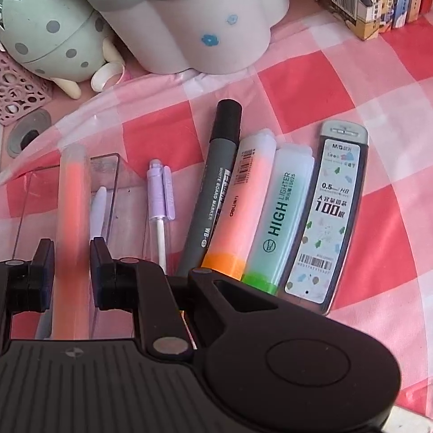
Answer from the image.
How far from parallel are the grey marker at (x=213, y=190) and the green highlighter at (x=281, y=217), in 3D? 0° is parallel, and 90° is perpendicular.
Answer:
6 degrees
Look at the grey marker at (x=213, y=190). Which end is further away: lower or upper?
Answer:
the upper end
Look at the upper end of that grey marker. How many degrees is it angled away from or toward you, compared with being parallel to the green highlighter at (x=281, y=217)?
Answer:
away from me by 3 degrees
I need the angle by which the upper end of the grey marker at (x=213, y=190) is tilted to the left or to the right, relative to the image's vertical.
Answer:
to the right by 14 degrees
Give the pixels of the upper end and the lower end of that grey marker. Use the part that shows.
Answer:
(x=232, y=99) and (x=186, y=278)
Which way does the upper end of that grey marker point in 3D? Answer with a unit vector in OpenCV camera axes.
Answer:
[0.24, -0.93, 0.29]
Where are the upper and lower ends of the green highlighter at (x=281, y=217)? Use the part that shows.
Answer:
(x=299, y=144) and (x=256, y=289)
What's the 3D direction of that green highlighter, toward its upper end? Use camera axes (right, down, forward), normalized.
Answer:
[0.34, -0.91, 0.24]
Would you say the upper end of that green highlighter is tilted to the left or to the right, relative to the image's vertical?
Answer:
to the right
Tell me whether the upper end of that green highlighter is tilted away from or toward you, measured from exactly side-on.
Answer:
away from me
